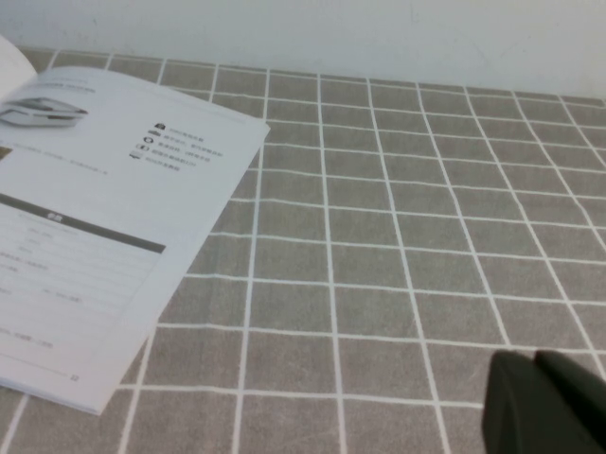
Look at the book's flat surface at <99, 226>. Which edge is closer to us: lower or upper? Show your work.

Normal (right, down, forward): (0.19, -0.76, -0.63)
Result: Lower

